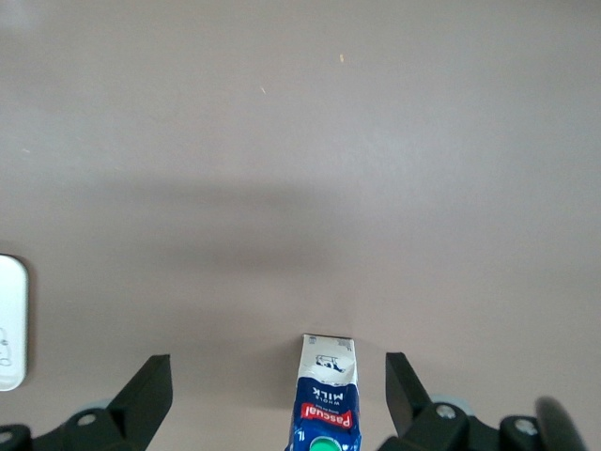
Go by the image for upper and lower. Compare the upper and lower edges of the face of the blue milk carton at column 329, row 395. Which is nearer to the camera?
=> Lower.
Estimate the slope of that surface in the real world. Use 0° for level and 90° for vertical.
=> 85°.
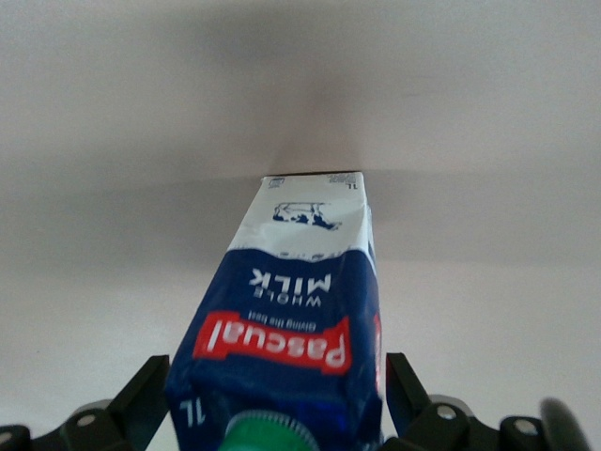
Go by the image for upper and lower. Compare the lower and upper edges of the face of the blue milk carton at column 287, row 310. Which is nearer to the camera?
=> Lower.
